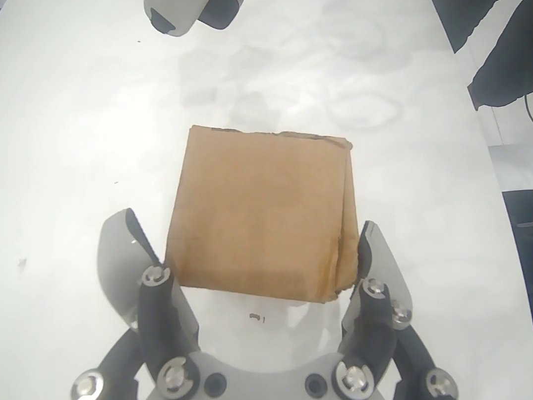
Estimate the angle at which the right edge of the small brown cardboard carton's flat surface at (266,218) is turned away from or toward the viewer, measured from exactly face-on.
4 deg toward
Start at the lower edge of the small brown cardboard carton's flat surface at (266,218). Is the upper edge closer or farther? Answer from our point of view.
Farther
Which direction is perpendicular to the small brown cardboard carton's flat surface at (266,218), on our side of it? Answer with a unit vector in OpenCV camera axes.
x=-0.07, y=-0.30, z=-0.95
